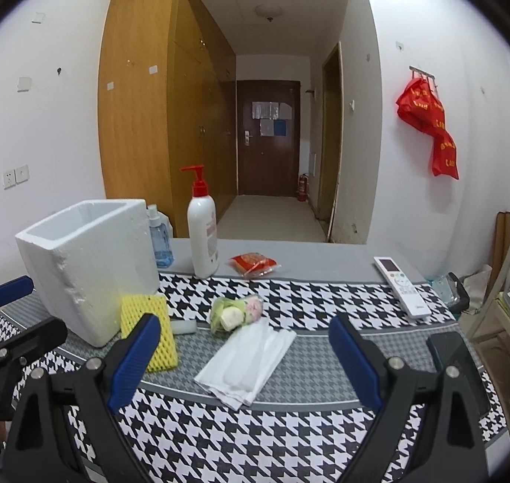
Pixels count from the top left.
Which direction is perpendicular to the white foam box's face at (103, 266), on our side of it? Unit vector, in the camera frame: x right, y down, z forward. x=0.97, y=0.12, z=-0.23
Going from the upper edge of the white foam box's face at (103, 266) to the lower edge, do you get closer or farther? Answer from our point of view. Farther.
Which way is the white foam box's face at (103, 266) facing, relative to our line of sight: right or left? Right.
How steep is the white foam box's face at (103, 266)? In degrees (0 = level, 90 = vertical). 90°.
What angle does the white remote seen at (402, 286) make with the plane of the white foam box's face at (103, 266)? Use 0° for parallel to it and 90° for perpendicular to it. 11°.
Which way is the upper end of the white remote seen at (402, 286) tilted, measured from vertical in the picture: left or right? Left.
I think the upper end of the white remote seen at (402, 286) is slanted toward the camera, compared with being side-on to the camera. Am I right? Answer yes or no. No.
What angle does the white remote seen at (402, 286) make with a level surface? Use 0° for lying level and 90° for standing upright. 1°.
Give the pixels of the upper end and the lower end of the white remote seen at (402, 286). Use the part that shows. (378, 253) and (423, 320)
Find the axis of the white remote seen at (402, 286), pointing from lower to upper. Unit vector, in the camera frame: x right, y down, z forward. x=0.06, y=-0.43, z=0.90
